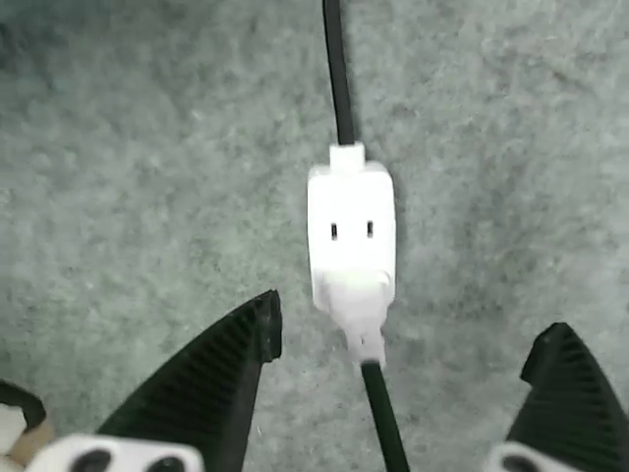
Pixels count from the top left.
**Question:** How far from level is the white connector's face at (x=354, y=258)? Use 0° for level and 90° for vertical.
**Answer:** 3 degrees

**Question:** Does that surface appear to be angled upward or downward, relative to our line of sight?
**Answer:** downward

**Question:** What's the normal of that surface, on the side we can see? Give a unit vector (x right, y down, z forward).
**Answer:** x=0.02, y=0.35, z=-0.94

